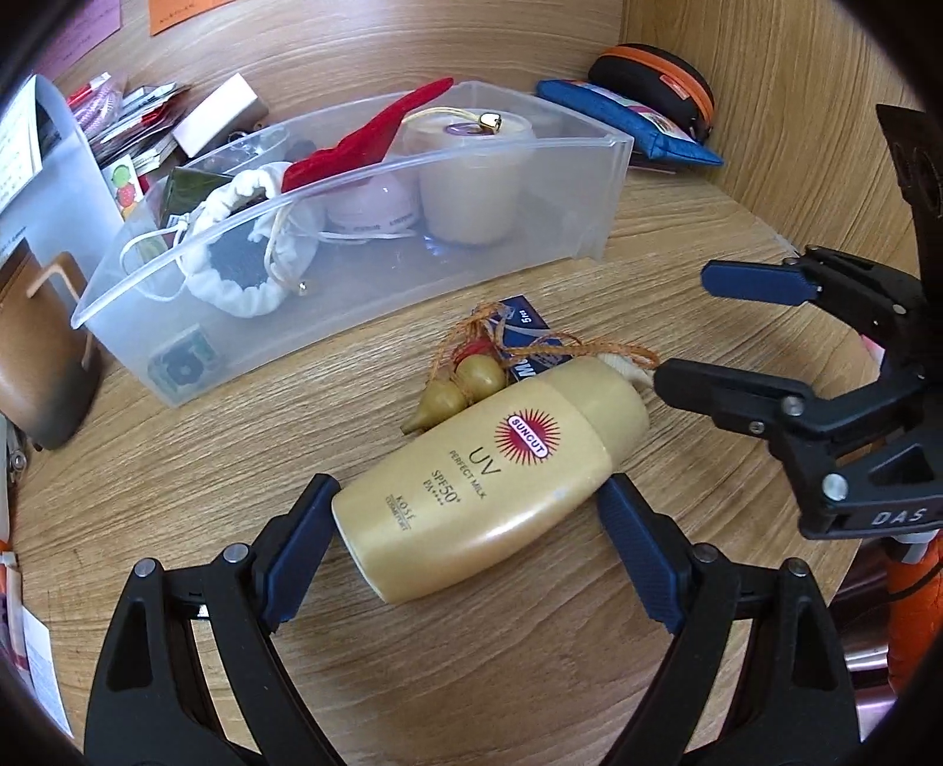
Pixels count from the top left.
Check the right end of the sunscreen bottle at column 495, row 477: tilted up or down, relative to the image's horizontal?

Up

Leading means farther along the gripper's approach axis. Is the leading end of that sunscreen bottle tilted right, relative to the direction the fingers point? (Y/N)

Y

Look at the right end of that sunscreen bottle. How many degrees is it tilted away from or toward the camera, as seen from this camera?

18 degrees away

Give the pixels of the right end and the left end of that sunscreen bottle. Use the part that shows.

column 628, row 378 and column 354, row 563

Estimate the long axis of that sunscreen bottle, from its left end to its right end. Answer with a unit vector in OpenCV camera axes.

x=0.82, y=-0.47, z=0.33

